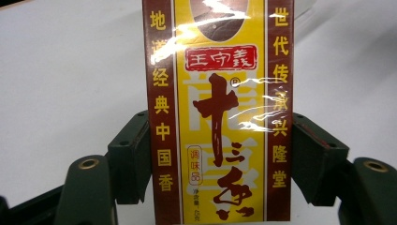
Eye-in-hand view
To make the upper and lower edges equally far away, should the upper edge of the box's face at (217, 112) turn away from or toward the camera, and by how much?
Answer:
Turn it 5° away from the camera
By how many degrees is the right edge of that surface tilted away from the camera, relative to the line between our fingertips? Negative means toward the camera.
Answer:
0
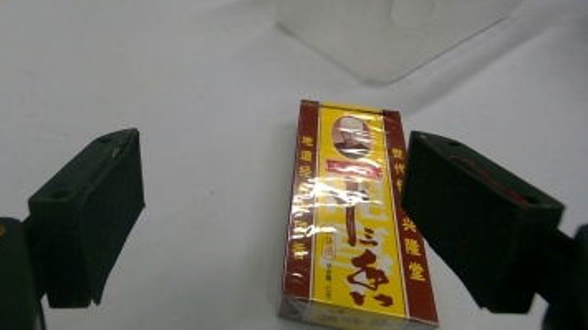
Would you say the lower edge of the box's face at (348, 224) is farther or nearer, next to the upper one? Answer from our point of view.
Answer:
Nearer
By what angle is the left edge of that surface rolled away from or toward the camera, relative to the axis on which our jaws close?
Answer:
1° toward the camera
